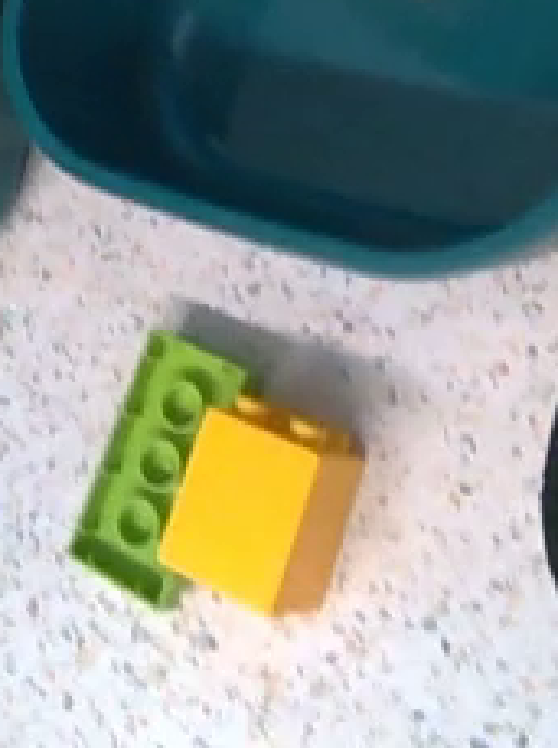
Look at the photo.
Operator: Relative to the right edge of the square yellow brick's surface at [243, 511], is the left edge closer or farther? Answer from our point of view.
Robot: Farther.
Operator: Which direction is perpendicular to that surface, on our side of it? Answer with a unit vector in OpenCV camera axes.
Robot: (-0.39, -0.07, -0.92)
